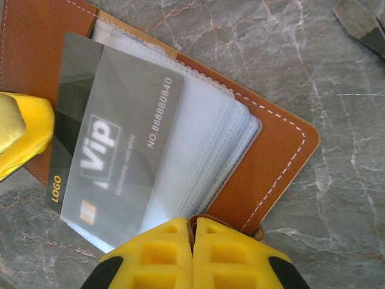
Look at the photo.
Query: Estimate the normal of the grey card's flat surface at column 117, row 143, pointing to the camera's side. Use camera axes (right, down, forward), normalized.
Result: (-0.36, 0.22, -0.91)
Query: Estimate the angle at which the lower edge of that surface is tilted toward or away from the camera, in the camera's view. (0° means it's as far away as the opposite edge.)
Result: 16° away.
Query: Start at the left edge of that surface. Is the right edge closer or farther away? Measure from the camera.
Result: Closer.
